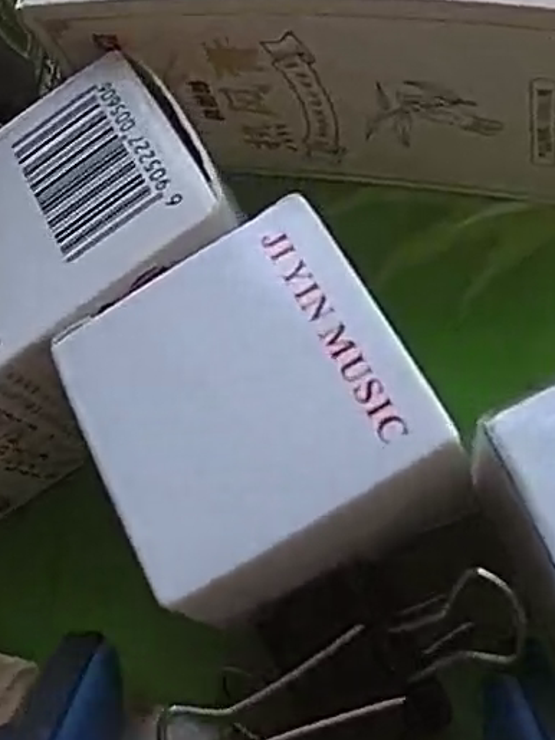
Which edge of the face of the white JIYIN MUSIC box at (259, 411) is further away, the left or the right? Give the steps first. Normal (right, down, forward): (-0.26, -0.34, -0.91)
Result: Left.
